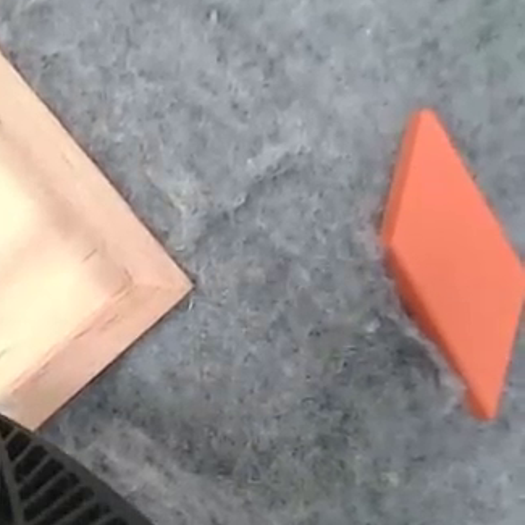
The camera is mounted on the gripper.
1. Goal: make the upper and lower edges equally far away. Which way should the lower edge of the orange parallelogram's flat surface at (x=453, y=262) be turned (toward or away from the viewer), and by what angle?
turn it away from the viewer by 5°
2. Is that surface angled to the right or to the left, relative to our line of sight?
to the right
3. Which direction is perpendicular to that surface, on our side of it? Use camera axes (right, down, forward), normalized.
[0.42, -0.07, -0.90]
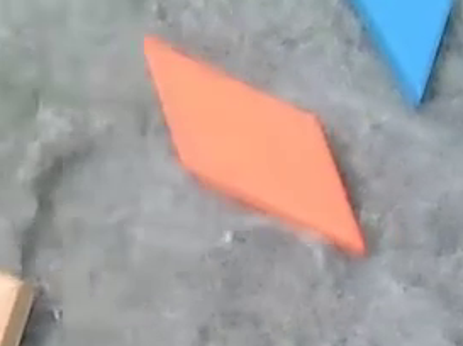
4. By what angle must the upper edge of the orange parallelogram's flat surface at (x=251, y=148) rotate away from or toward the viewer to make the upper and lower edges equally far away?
turn it toward the viewer by 25°
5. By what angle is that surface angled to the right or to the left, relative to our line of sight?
to the left by 4°
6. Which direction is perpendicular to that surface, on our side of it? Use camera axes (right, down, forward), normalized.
[-0.09, -0.40, -0.91]
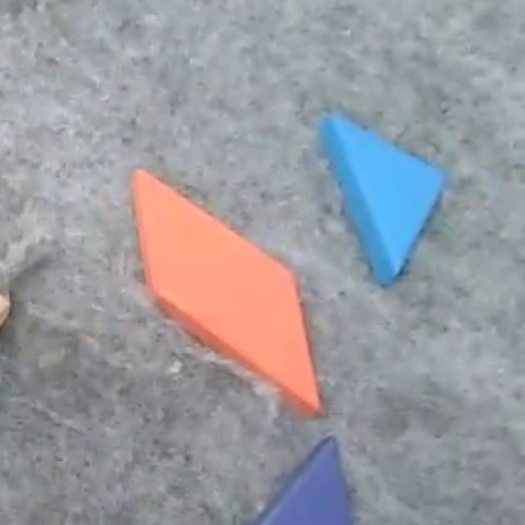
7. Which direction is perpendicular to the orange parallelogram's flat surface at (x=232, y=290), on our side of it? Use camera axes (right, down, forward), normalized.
[0.31, -0.39, -0.87]
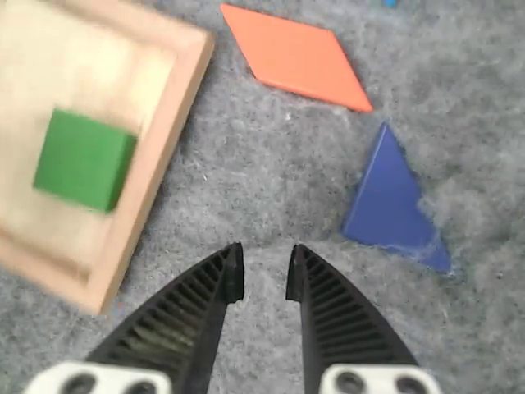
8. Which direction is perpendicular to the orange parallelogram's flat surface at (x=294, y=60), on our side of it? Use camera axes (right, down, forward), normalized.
[-0.15, 0.09, -0.98]
